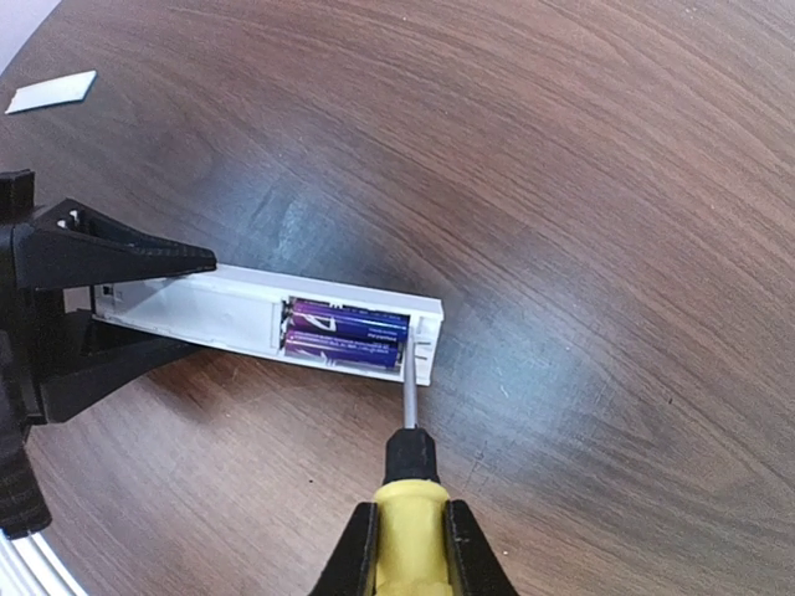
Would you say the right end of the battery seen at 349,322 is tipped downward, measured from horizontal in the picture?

Yep

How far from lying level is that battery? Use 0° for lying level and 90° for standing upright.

10 deg

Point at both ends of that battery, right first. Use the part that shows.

407,331 and 291,313

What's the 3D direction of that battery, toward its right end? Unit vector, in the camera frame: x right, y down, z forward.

x=0.99, y=0.15, z=0.03

